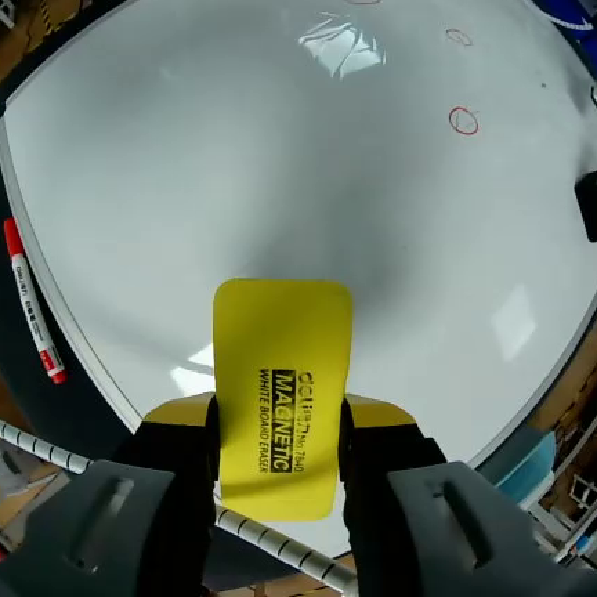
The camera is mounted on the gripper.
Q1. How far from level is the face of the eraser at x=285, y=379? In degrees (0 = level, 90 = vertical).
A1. 4 degrees.

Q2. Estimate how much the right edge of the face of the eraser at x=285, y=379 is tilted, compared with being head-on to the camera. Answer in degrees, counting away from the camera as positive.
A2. 0

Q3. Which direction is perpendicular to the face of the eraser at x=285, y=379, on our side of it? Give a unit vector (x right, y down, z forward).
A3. [0.04, 0.03, -1.00]

